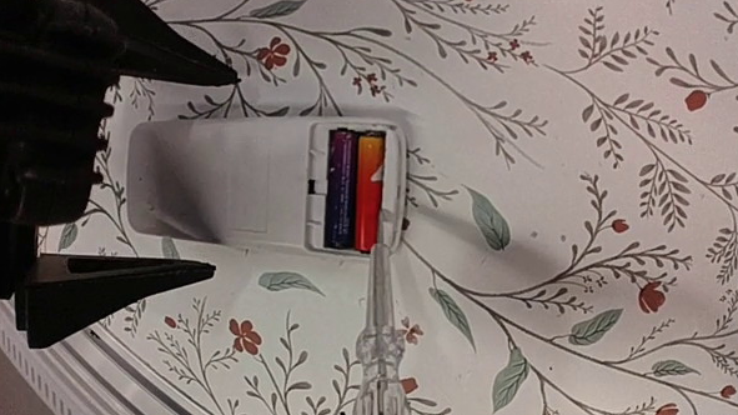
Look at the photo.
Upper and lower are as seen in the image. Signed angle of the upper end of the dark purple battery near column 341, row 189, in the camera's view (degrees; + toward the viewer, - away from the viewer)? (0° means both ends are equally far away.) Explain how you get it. Ends: upper column 345, row 130; lower column 337, row 248
Axis, lower to upper (right, down, forward): (0.07, -0.99, -0.10)
Result: 4
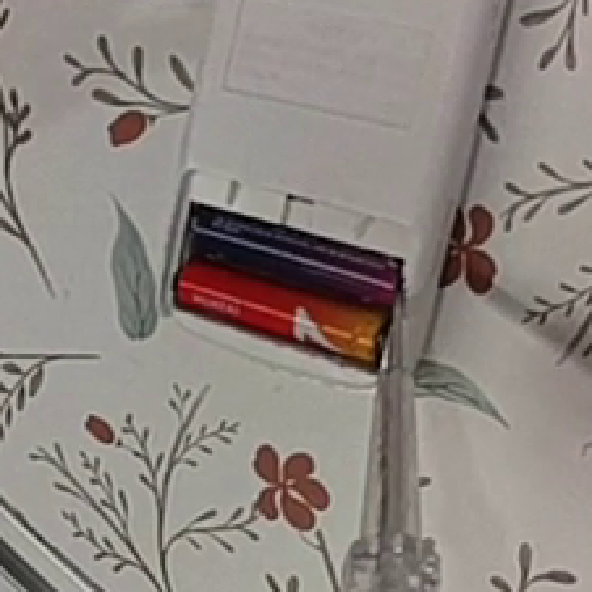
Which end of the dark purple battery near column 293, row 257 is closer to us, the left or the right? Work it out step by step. Ends: left column 185, row 226; right column 401, row 288
Axis, right to left (right, down, forward): (-0.90, -0.27, 0.34)
Result: the right end
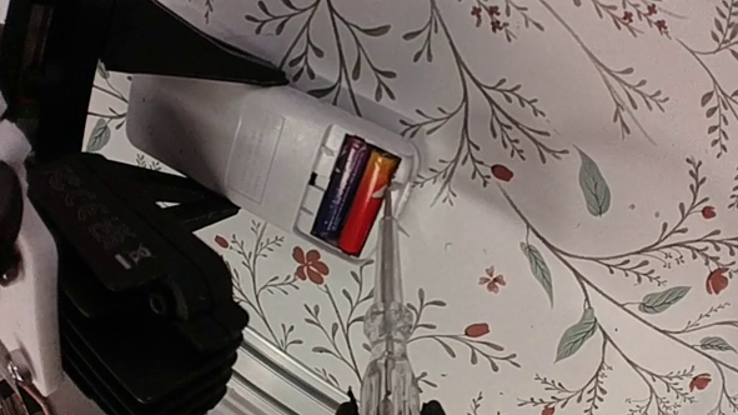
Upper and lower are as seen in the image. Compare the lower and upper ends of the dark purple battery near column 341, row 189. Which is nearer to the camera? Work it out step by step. Ends: upper column 360, row 138; lower column 323, row 239
Axis, lower to upper (right, down, forward): (0.35, -0.85, -0.39)
Result: the upper end
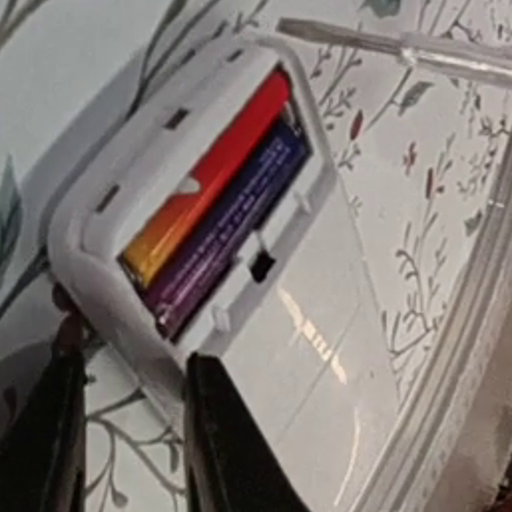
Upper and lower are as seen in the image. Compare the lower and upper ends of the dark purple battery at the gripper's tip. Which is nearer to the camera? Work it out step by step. Ends: upper column 297, row 129; lower column 152, row 328
Axis, lower to upper (right, down, forward): (0.50, -0.75, 0.42)
Result: the lower end
